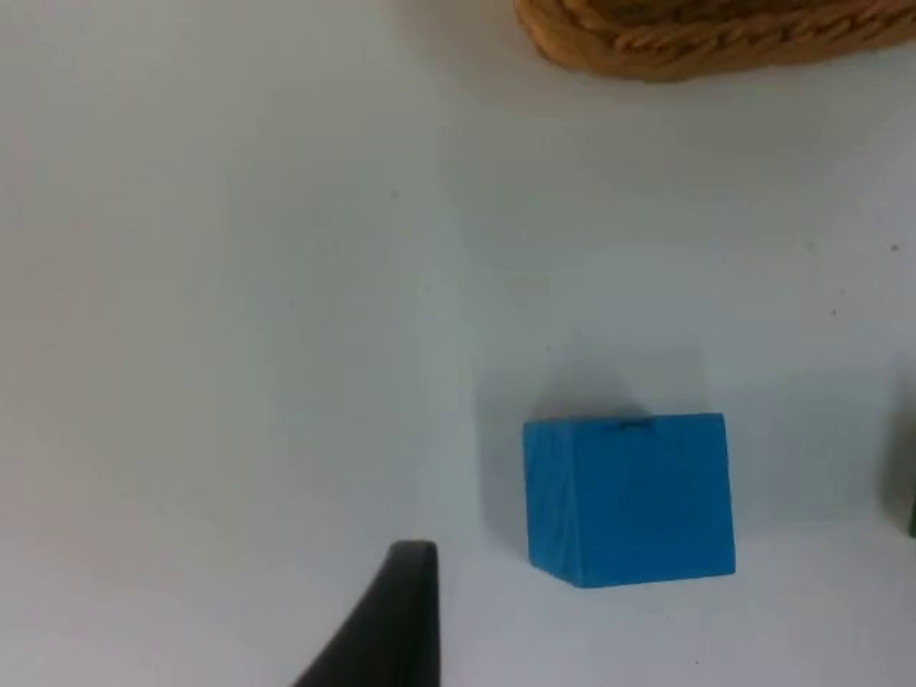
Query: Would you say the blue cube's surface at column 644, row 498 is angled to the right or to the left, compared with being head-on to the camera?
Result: right
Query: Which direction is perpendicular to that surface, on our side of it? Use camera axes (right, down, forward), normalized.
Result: [0.19, -0.12, -0.97]
